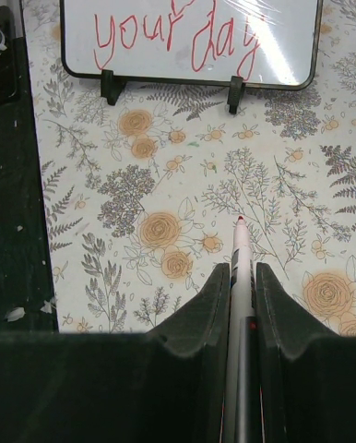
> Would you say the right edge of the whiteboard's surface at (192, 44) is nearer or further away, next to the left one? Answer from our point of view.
nearer
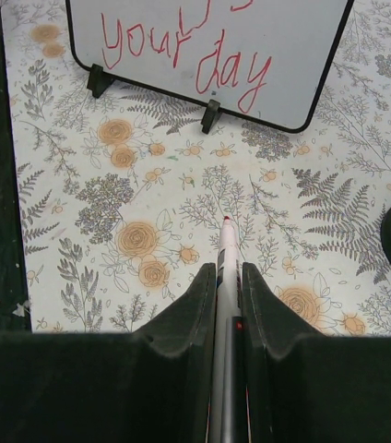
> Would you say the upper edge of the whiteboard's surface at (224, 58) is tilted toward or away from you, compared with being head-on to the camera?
toward me
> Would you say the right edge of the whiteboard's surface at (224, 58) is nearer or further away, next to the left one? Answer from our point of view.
nearer
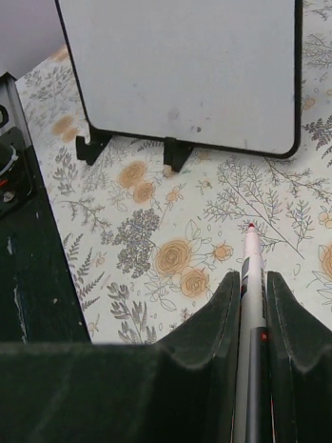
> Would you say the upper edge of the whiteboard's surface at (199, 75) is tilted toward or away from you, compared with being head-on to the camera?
toward me
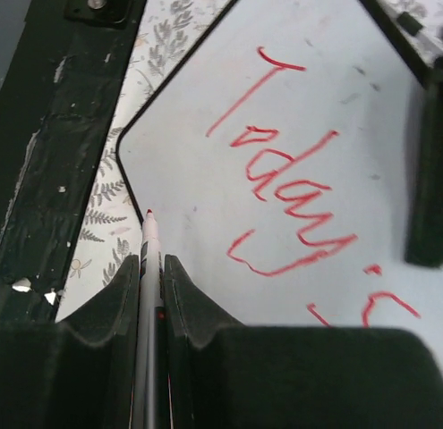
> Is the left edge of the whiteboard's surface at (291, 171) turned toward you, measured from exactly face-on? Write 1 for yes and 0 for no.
0
